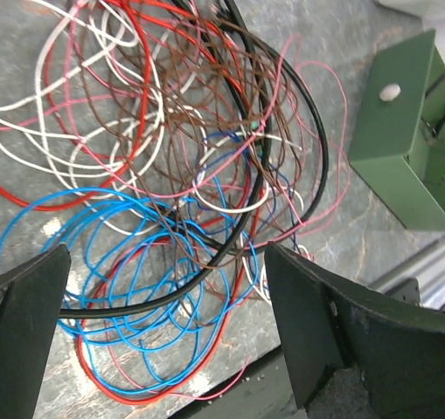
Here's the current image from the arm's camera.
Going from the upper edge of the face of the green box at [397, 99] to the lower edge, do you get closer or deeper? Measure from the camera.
closer

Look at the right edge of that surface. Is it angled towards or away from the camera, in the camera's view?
towards the camera

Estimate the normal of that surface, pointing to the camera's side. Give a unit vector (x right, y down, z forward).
[-0.64, -0.48, -0.60]

